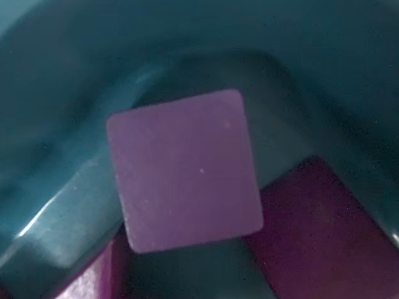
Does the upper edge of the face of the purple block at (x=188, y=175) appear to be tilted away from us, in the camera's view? No
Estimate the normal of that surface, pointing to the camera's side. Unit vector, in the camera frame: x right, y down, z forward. [0.01, 0.10, -0.99]
